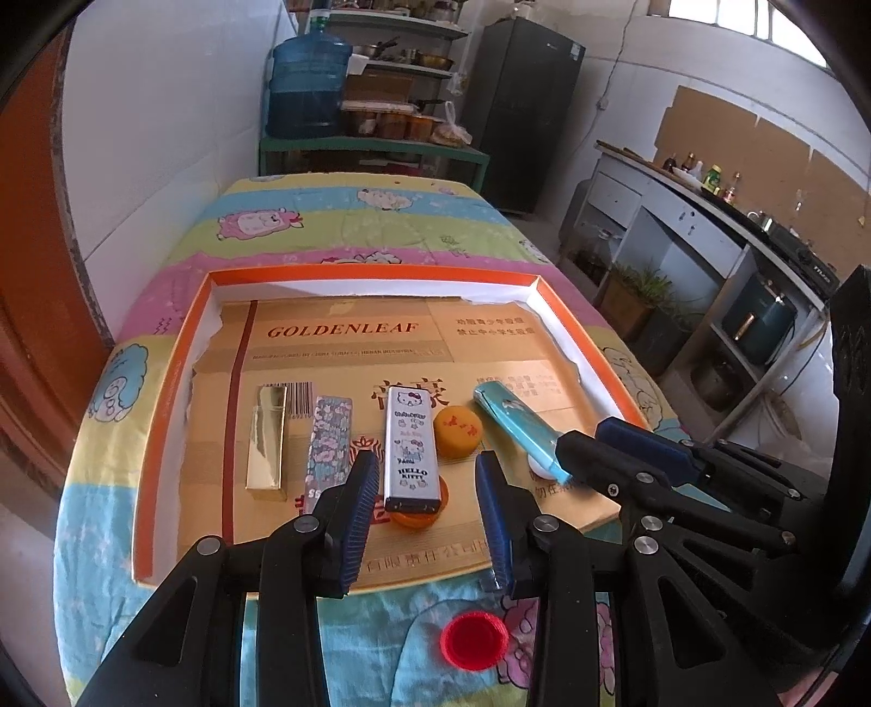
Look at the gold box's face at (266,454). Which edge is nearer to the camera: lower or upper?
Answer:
The lower edge
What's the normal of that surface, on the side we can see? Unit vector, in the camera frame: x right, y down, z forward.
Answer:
(0.24, -0.67, -0.70)
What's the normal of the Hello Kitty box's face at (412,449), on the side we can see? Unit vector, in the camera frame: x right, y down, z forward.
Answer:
(0.20, -0.82, -0.53)
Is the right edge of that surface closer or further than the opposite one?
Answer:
Further
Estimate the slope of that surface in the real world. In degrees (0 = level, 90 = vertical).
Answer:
9 degrees
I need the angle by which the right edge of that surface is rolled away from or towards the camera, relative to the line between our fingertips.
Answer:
10 degrees away from the camera
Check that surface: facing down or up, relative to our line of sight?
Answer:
Up
